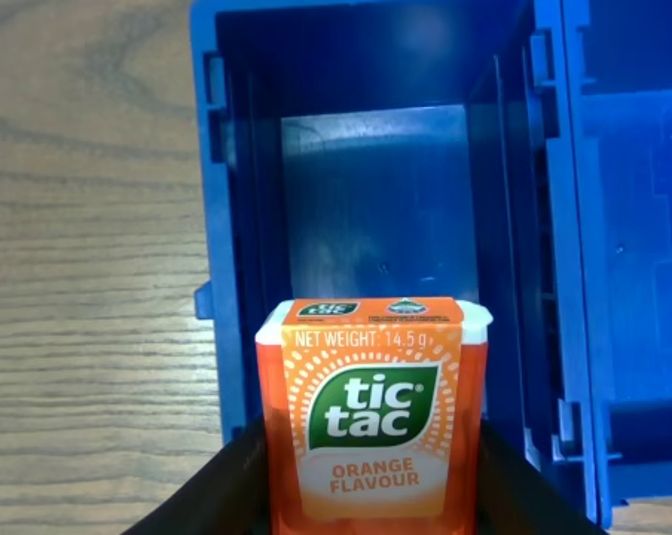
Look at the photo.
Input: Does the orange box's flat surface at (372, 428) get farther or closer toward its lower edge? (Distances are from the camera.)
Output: farther
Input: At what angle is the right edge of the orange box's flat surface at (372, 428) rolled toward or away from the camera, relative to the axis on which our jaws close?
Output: away by 2 degrees
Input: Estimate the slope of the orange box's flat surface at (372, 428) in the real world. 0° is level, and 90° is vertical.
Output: 13 degrees
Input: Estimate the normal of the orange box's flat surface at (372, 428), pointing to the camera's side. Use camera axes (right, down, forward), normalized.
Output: (-0.08, 0.20, -0.98)
